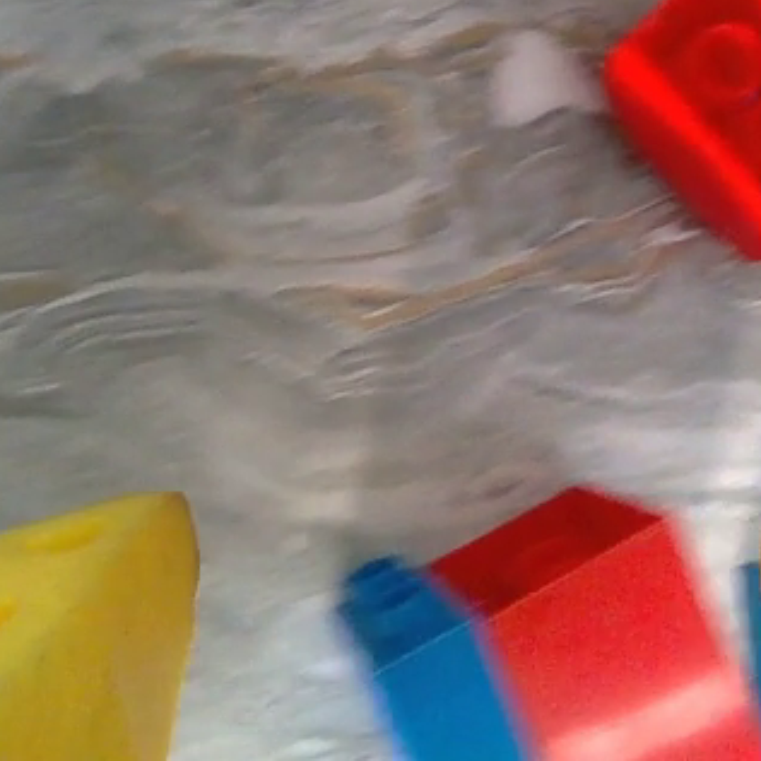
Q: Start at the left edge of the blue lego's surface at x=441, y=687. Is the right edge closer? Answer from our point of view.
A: No
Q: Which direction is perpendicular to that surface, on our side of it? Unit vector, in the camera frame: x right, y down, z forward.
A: x=0.19, y=0.02, z=-0.98
